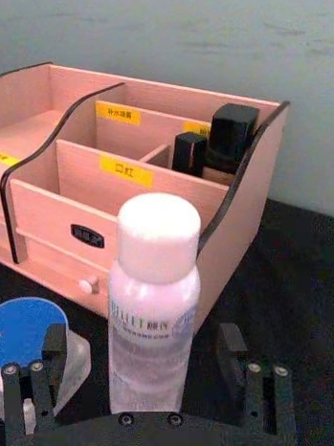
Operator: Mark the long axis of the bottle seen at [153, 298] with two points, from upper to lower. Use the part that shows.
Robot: [159, 193] and [146, 416]
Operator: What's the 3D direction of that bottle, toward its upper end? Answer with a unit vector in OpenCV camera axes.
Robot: x=0.06, y=-0.89, z=-0.46
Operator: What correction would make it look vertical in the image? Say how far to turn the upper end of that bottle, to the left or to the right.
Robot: turn it left by 3 deg
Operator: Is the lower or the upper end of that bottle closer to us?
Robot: upper
